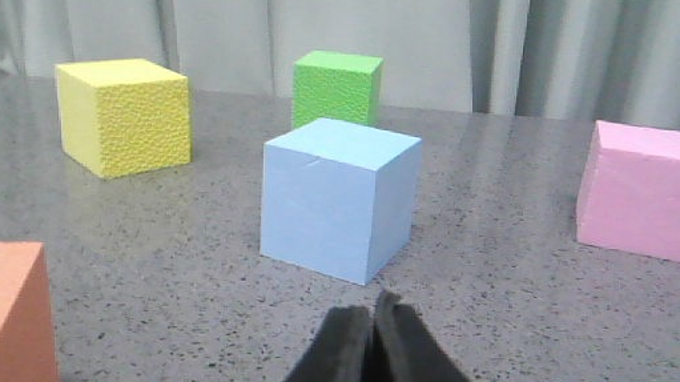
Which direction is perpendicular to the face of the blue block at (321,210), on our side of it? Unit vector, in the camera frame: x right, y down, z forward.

[-0.44, 0.32, -0.84]

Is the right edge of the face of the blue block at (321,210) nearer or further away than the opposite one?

nearer

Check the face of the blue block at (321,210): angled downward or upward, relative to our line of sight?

downward

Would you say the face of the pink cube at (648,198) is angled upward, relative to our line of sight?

nope

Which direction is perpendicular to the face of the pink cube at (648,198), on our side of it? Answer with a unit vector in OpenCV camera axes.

[-0.34, 0.34, -0.88]

